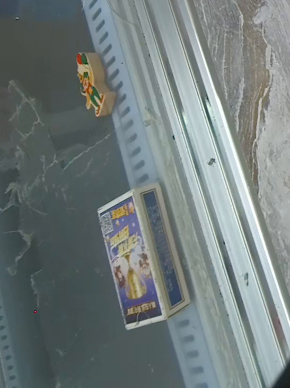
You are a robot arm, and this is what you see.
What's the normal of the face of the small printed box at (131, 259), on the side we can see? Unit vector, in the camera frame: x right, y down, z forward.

[-0.86, 0.23, -0.45]

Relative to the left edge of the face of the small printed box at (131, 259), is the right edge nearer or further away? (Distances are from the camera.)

Nearer.

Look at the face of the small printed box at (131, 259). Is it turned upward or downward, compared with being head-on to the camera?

Down.

